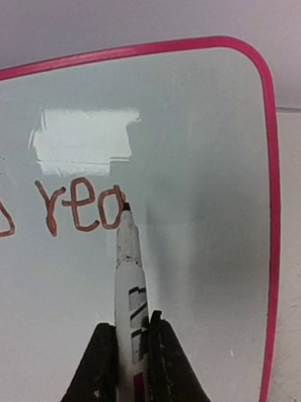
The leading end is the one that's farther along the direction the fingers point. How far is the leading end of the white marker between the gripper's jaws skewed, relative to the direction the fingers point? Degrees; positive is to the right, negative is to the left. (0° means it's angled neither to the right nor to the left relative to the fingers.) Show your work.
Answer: Ends: upper x=128, y=202; lower x=133, y=401
Axis, lower to upper (right, down, forward): [-0.07, -0.51, 0.86]
Fingers: [-0.05, -0.53, 0.84]
Result: -1
